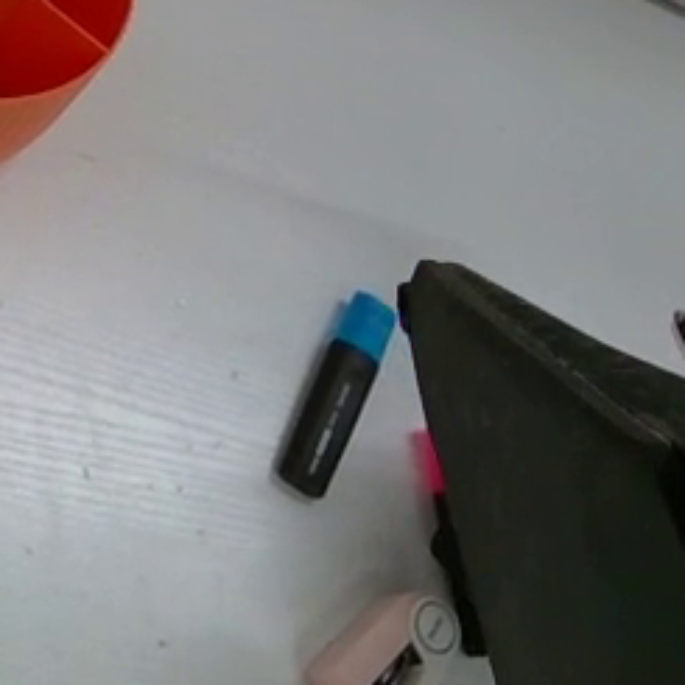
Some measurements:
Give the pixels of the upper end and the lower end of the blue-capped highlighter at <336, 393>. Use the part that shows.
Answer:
<378, 297> and <294, 490>
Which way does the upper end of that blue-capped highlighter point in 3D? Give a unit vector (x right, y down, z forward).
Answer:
x=0.36, y=-0.80, z=0.49
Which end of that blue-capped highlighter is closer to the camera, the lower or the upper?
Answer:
lower
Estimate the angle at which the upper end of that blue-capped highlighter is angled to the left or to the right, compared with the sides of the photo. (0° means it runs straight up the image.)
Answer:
24 degrees right
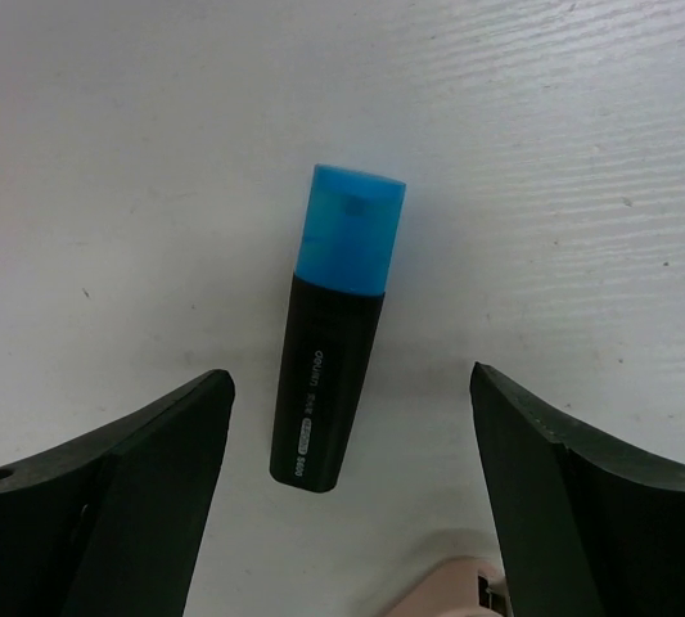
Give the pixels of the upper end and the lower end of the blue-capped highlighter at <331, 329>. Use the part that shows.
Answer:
<359, 172> and <303, 490>
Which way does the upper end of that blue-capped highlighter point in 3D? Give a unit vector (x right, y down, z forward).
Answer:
x=0.17, y=-0.92, z=-0.36
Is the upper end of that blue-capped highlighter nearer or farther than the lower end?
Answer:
nearer
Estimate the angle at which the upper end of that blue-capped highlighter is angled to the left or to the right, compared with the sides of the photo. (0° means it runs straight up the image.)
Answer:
10 degrees right
